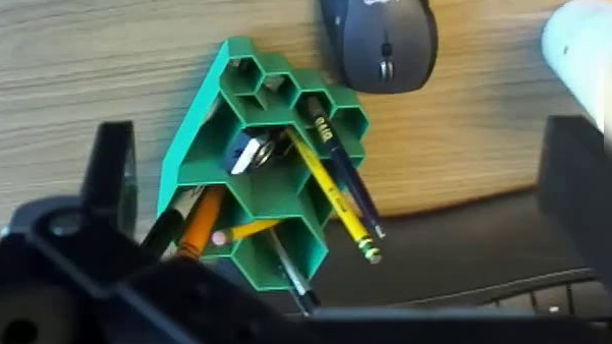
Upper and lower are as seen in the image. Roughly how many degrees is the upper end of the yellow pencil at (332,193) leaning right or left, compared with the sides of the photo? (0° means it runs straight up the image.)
33 degrees left

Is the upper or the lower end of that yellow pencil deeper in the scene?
Upper

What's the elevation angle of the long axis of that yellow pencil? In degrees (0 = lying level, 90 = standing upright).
64 degrees

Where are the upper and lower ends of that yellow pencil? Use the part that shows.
(290,128) and (377,262)

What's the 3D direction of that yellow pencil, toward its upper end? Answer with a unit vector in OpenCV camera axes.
(-0.41, -0.65, 0.64)

